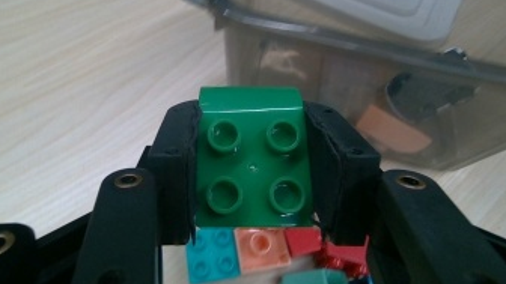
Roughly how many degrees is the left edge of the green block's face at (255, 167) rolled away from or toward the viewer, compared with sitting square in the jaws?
Away by 1°

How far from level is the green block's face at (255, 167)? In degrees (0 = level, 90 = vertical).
20°

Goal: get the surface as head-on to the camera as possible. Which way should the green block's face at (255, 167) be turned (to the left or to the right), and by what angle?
Turn it left by 4°

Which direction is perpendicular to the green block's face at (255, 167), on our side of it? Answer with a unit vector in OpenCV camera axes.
x=0.07, y=-0.13, z=-0.99

